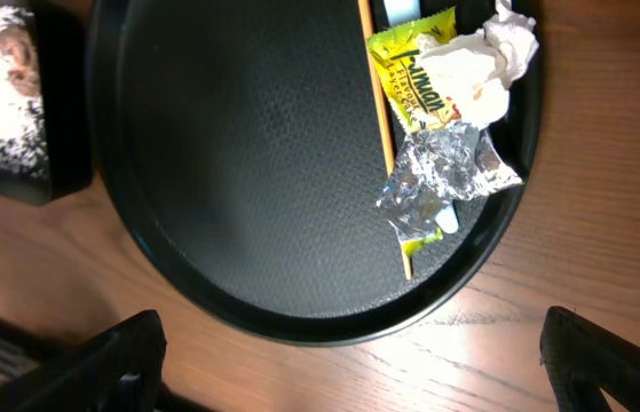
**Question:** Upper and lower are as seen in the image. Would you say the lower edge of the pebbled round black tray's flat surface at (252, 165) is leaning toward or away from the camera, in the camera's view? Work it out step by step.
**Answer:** Normal (right, down, forward): [-0.41, 0.21, -0.89]
Result: Away.

